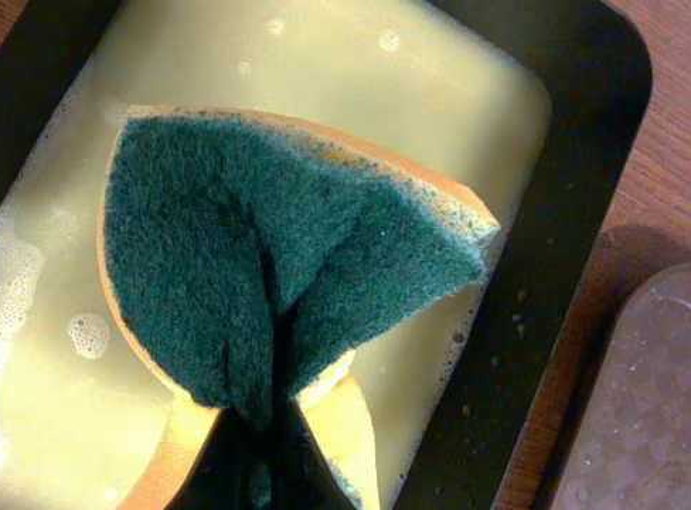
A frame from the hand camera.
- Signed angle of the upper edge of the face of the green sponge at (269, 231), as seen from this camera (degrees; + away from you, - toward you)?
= 4
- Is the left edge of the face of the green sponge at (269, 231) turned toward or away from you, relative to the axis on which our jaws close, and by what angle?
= 3 degrees away from me
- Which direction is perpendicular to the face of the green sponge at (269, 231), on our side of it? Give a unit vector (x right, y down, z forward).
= [0.13, -0.01, -0.99]
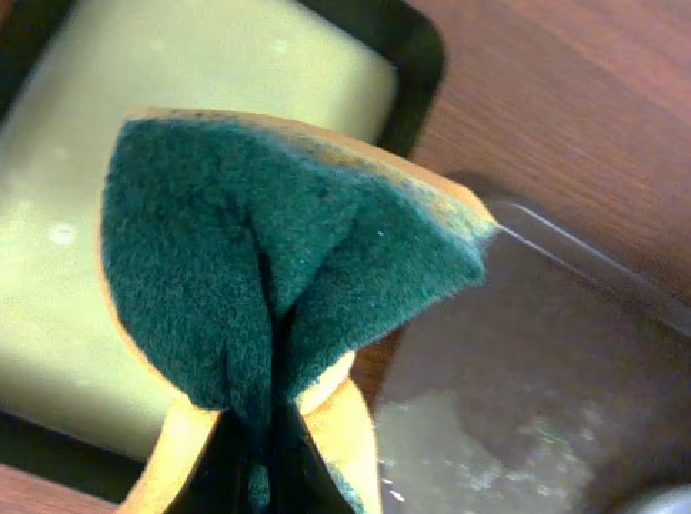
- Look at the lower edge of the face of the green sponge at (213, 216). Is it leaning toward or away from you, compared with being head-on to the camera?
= Toward me
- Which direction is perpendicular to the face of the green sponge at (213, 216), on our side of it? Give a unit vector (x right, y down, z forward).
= [0.15, -0.14, -0.98]
